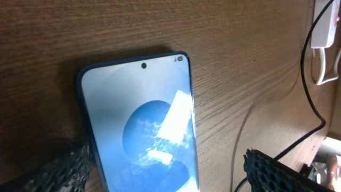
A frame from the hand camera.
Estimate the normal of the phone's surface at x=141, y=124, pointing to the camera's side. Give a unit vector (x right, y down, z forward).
x=0.60, y=0.15, z=-0.79
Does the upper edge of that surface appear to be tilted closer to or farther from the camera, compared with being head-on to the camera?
Closer to the camera
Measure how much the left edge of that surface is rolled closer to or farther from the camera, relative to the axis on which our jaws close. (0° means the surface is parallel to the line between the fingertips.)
Closer to the camera by 37 degrees
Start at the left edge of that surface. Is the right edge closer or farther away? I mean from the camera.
Farther away
